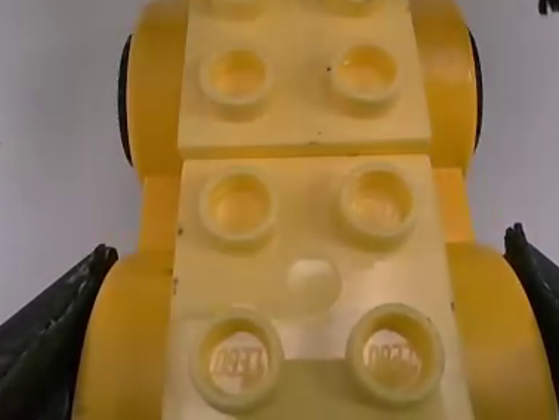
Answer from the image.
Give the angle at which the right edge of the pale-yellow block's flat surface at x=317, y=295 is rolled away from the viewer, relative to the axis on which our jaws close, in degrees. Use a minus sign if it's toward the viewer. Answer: 3
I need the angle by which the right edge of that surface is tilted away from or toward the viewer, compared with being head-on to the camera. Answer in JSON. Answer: {"direction": "away", "degrees": 5}
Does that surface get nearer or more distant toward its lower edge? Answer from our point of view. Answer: Nearer.
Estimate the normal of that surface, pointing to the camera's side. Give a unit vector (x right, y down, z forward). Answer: x=0.03, y=-0.34, z=-0.94
